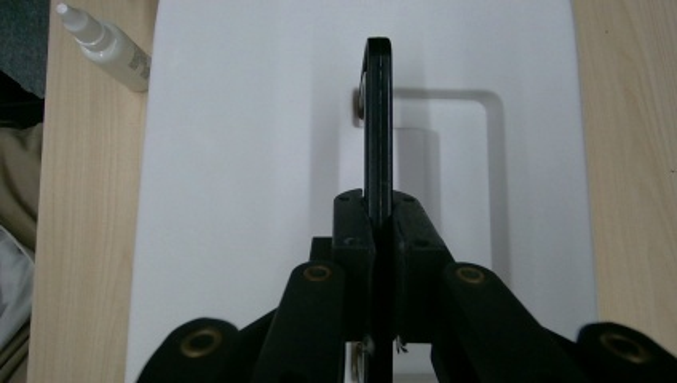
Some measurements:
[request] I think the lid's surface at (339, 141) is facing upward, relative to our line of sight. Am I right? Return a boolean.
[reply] True
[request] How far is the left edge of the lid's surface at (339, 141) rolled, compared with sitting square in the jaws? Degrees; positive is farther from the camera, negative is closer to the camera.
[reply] 0
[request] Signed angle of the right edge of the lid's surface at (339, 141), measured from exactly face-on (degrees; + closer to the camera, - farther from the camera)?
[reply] -1
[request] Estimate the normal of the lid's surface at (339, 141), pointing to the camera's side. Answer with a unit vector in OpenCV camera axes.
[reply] x=0.01, y=-0.11, z=-0.99
